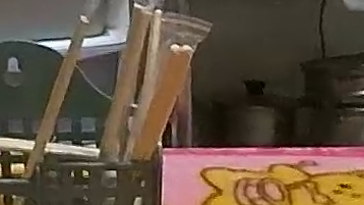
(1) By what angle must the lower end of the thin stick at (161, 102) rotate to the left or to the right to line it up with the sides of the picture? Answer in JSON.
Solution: {"turn": "right", "degrees": 22}
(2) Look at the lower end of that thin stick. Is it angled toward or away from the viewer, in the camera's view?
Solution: Away
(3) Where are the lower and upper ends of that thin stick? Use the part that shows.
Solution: (138, 160) and (185, 43)
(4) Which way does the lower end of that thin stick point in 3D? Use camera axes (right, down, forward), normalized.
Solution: x=-0.33, y=0.76, z=0.56
